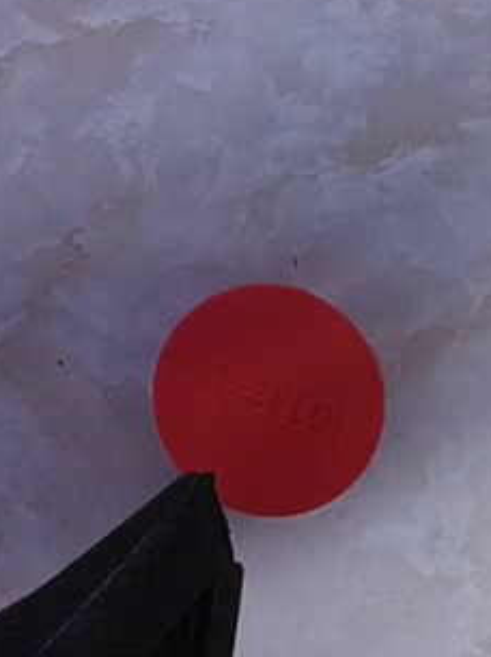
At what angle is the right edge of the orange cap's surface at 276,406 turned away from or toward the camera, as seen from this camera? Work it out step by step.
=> Normal (right, down, forward): [-0.05, -0.11, -0.99]
Result: 0°.
